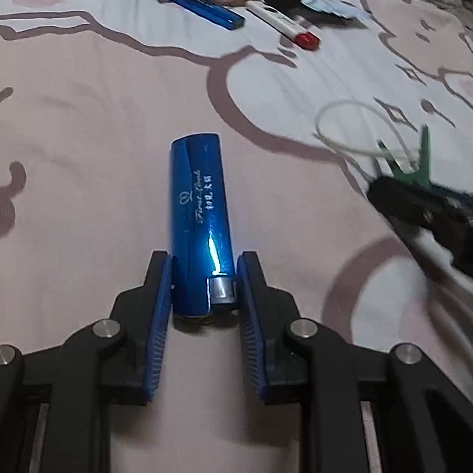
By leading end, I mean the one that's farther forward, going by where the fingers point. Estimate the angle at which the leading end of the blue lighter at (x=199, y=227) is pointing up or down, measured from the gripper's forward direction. 35° up.
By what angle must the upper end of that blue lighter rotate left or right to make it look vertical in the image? Turn it 5° right.
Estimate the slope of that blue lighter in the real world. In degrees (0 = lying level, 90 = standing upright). 0°.
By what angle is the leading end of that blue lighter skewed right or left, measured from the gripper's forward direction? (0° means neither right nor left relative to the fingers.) 5° left.
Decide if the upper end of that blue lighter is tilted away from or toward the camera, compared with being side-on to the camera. Away from the camera.
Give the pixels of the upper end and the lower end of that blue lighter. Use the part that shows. (x=191, y=134) and (x=208, y=320)
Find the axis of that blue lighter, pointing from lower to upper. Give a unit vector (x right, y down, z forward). (-0.14, -0.86, 0.48)
